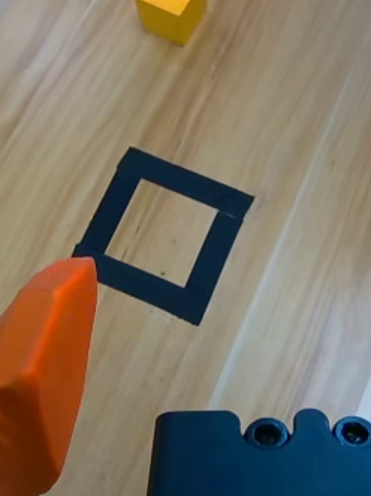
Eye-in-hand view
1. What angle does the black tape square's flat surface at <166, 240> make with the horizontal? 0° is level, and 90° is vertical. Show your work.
Normal (right, down, forward): [-0.10, -0.27, -0.96]
Up: [-0.10, -0.27, -0.96]
Result: 0 degrees.
